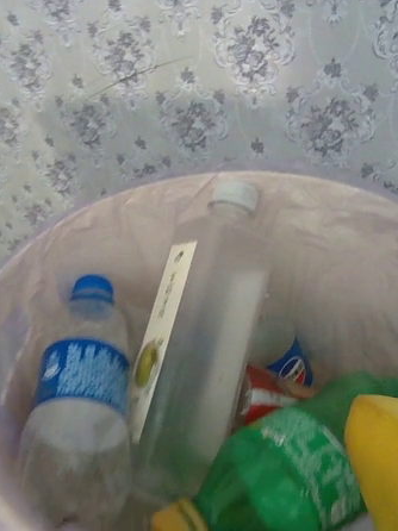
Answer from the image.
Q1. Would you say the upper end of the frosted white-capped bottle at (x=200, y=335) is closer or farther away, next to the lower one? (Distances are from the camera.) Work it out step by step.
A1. Ends: upper (x=234, y=180); lower (x=163, y=503)
Axis, lower to upper (right, down, forward): x=0.21, y=-0.91, z=0.35
Result: Farther away.

